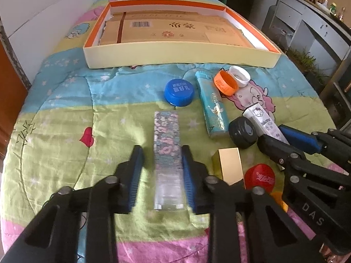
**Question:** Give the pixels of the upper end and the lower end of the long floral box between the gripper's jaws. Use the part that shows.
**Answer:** (165, 111) and (170, 211)

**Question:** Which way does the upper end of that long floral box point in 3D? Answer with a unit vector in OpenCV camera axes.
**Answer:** [-0.07, -0.88, 0.47]

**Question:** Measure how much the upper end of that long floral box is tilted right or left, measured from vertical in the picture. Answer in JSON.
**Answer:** {"direction": "left", "degrees": 2}

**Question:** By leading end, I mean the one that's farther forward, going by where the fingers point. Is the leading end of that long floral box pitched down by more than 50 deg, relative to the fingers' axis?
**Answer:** No

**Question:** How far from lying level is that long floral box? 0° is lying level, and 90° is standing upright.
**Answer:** 0 deg

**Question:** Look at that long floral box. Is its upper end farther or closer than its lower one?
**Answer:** Farther

